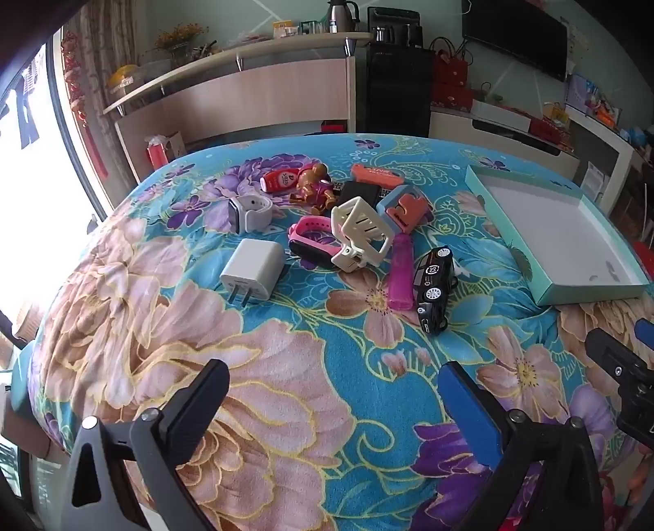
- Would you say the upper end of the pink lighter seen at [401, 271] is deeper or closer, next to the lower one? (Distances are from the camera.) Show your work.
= Ends: upper [401, 233]; lower [400, 310]
Axis, lower to upper (right, down, forward): [0.21, -0.71, 0.67]
Result: Deeper.
